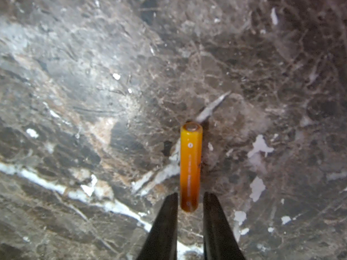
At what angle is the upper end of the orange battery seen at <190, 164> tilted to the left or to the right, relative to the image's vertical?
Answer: to the right by 3°
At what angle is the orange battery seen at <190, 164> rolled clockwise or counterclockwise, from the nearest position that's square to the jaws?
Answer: clockwise by 2°
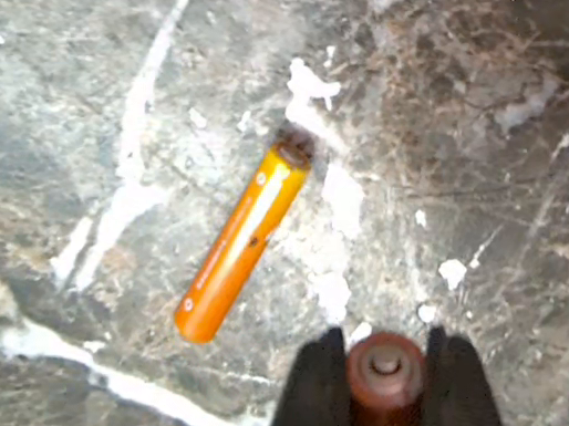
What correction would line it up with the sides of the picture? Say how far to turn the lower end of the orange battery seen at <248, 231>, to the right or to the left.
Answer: turn it to the right by 30°
